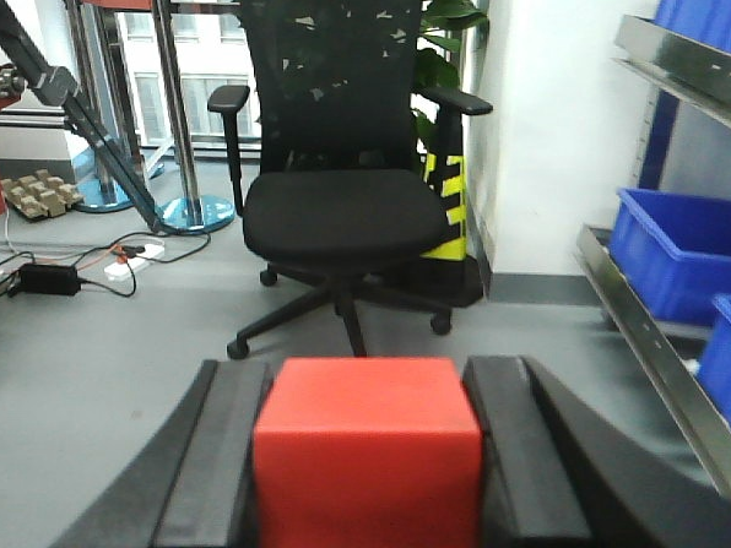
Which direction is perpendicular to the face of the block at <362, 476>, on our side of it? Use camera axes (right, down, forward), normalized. x=-0.01, y=0.36, z=-0.93
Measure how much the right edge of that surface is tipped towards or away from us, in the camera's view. towards by 1 deg
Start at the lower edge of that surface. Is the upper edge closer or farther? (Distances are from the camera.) closer
